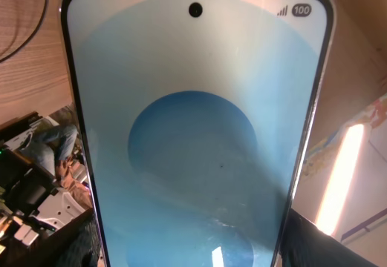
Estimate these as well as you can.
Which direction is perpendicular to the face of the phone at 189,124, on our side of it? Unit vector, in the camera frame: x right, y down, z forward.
(0.00, 0.40, -0.92)

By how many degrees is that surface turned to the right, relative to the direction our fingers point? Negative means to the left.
0

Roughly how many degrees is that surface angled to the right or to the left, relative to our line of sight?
left by 1 deg

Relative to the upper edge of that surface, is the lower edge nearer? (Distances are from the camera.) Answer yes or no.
no

